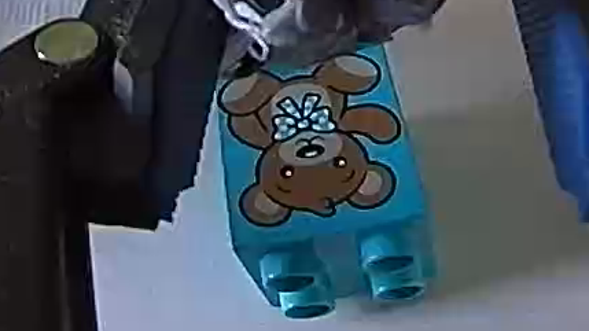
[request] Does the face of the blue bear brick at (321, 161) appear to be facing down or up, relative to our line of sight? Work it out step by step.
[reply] Normal (right, down, forward): (-0.16, -0.47, -0.87)
Result: up
